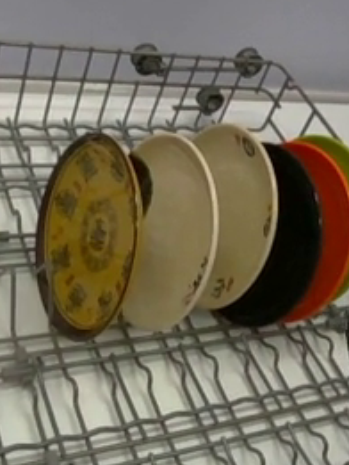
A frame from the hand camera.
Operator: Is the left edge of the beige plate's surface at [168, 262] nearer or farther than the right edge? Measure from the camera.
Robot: Farther.
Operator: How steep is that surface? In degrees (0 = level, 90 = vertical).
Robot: 70 degrees.
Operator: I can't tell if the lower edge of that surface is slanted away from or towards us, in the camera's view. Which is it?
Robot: Towards.
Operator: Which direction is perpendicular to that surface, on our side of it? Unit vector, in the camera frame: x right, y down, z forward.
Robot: (-0.74, -0.19, -0.65)
